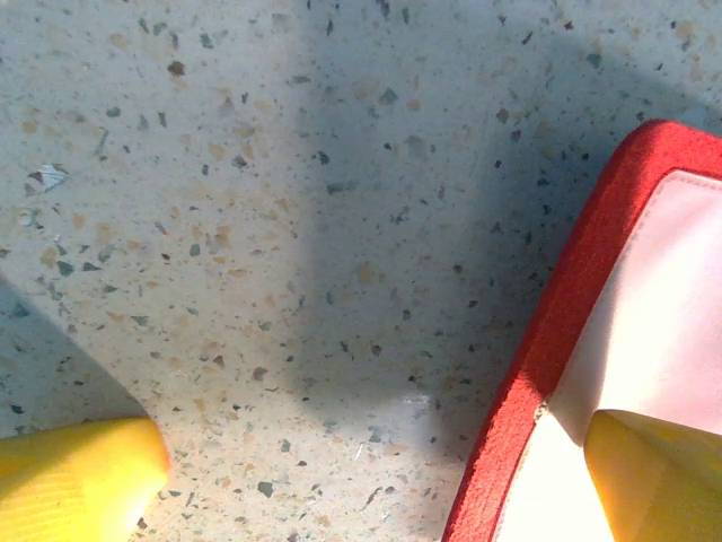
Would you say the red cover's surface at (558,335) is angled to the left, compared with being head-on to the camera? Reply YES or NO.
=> NO
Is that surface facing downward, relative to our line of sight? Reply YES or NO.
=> YES
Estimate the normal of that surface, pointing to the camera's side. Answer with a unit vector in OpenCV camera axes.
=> (0.16, 0.26, -0.95)
